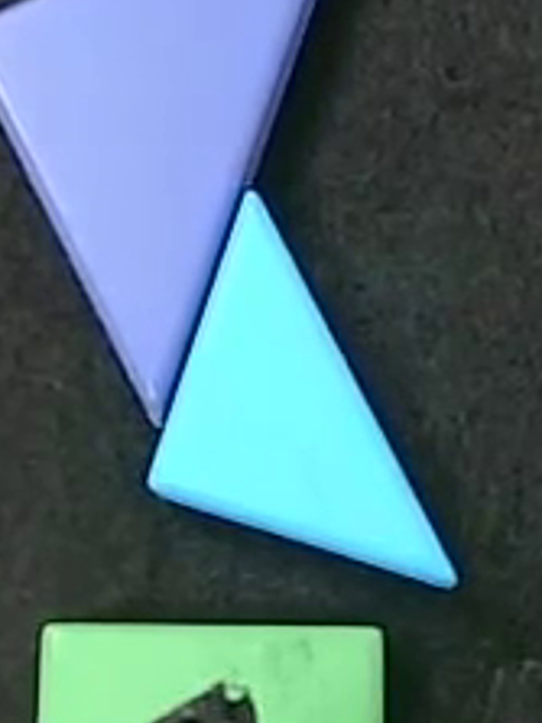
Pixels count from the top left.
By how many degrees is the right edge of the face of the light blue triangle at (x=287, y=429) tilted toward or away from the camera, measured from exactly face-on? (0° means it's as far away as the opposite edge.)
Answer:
Toward the camera by 1 degree
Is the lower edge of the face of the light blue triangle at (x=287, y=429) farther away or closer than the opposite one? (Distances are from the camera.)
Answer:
Closer
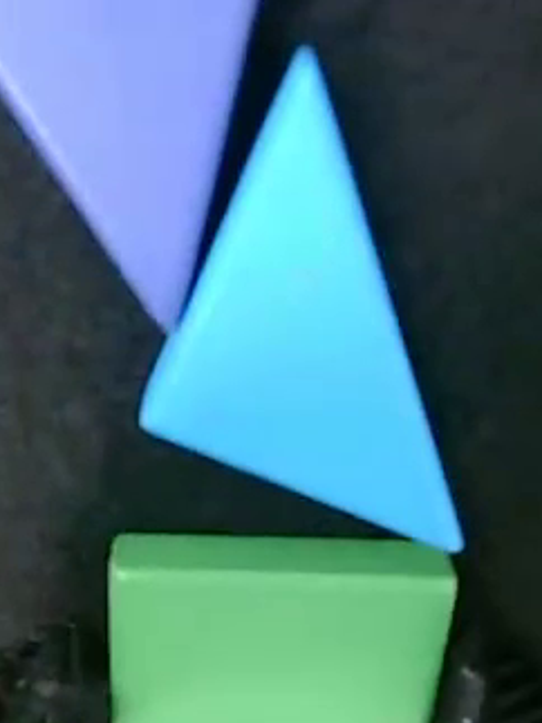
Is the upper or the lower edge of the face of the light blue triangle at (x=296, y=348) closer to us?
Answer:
The upper edge
